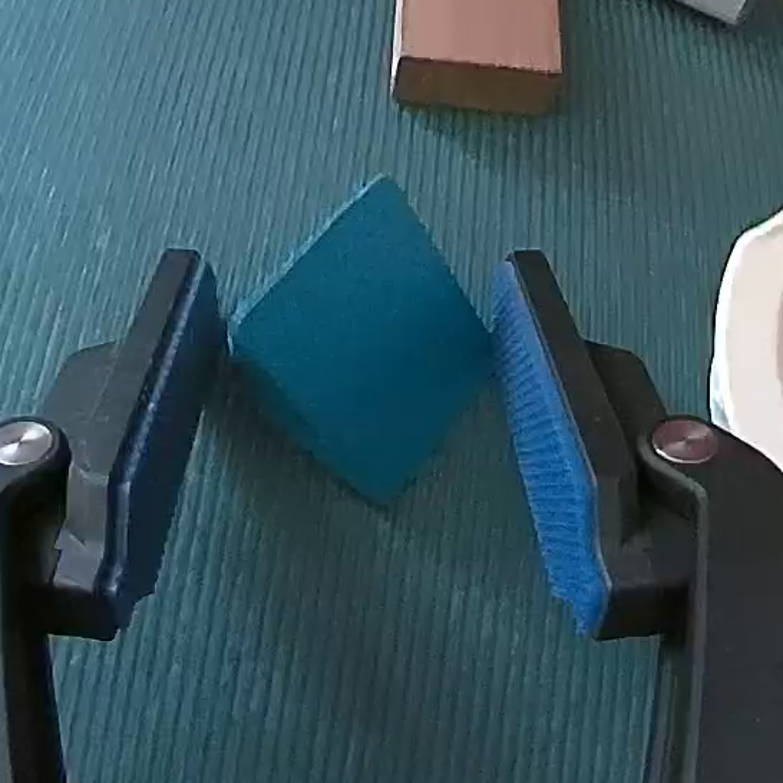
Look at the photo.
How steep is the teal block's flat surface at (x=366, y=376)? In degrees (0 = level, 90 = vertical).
37 degrees
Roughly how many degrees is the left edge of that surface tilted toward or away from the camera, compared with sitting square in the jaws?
28 degrees toward the camera
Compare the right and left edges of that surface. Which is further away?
the right edge
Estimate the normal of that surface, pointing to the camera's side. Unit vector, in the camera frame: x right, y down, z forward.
x=0.50, y=0.20, z=-0.84
